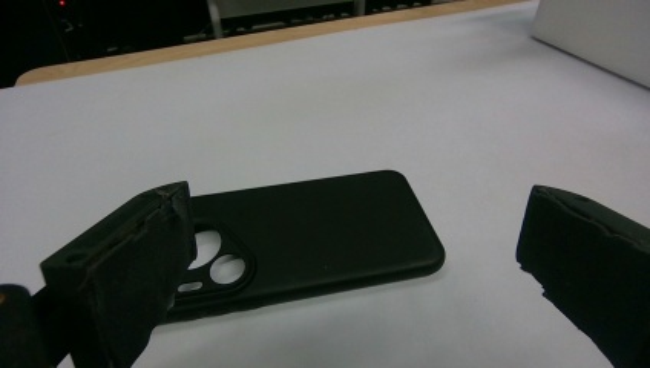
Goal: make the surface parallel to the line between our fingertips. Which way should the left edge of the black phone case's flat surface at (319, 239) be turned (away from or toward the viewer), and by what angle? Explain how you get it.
Normal (right, down, forward): (0.01, -0.70, -0.71)
Line between the fingertips: (1.00, 0.00, 0.00)
Result: 0°
